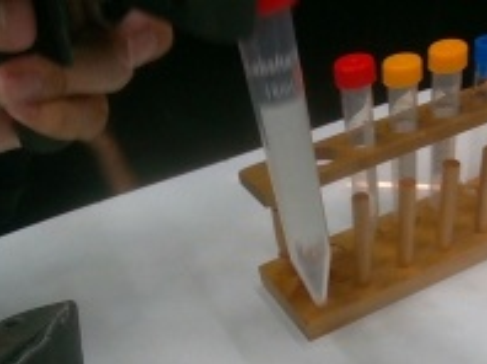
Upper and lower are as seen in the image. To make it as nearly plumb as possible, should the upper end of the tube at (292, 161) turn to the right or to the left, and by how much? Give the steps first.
Ends: upper (259, 1); lower (322, 303)
Axis, lower to upper (right, down, forward): [-0.24, -0.90, -0.37]
Up: [-0.18, -0.87, -0.45]
Result: Turn it 4° right.
